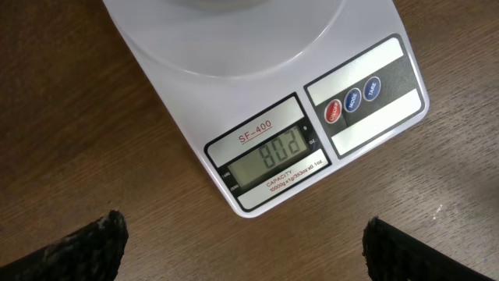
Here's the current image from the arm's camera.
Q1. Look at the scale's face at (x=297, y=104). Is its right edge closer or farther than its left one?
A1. farther

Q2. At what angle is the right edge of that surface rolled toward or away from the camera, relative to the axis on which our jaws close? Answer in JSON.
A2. {"direction": "away", "degrees": 6}

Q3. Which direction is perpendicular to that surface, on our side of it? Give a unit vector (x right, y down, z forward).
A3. [0.10, 0.21, -0.97]

